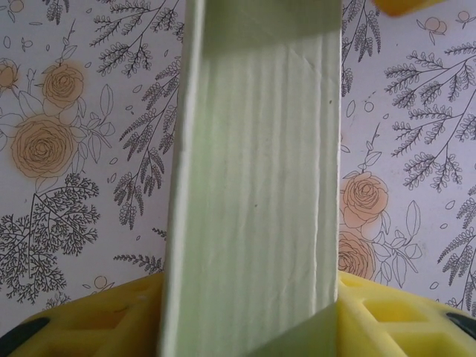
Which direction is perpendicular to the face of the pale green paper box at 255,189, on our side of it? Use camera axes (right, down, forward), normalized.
(0.11, -0.12, -0.99)

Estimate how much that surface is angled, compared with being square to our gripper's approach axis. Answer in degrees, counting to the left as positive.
-9

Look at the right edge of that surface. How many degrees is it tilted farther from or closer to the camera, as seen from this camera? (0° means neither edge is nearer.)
Farther from the camera by 10°

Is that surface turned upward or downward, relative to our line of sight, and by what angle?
Upward by 5°

